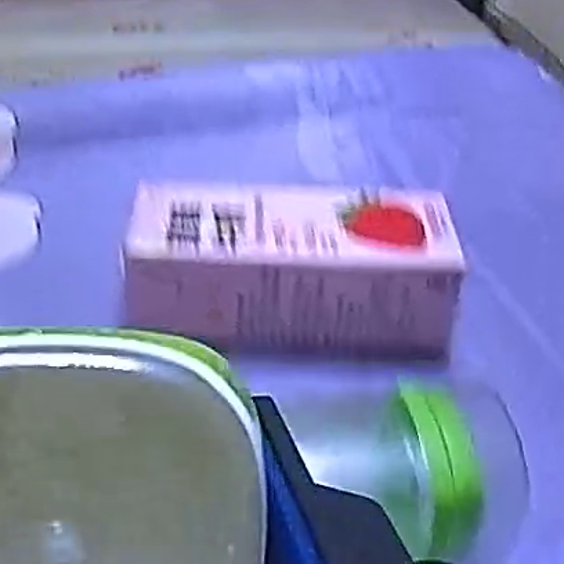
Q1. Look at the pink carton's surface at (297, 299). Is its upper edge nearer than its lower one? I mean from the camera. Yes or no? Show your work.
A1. Normal (right, down, forward): x=0.03, y=0.52, z=-0.85
Result: Yes

